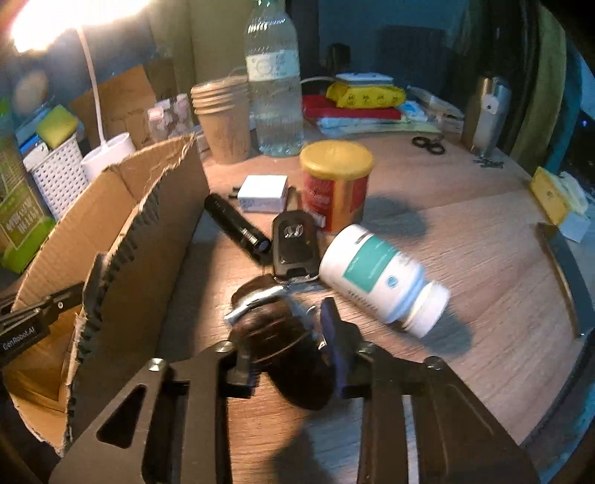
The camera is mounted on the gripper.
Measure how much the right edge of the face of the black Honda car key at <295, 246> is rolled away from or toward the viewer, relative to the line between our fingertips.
toward by 6°
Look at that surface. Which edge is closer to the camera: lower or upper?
lower
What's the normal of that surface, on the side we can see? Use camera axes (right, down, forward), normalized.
x=-0.08, y=-0.64, z=-0.76
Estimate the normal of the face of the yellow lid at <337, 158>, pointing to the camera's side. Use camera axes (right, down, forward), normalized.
x=-0.06, y=-0.64, z=-0.77
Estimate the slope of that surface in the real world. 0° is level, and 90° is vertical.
2°
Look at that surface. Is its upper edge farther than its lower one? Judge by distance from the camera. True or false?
true
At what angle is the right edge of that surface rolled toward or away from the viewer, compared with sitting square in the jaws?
toward by 4°
